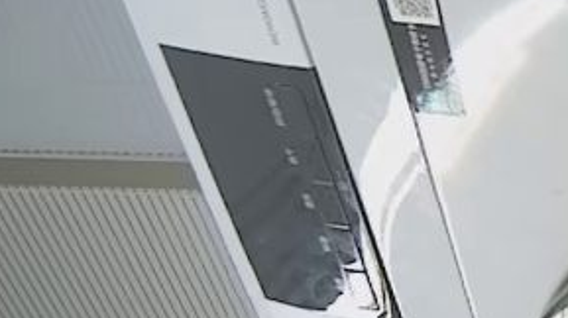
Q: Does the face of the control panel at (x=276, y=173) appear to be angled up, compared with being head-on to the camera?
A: no
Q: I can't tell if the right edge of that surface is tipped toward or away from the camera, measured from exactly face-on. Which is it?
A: toward the camera
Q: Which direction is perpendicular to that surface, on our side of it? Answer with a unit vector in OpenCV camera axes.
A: [-0.57, 0.55, -0.61]
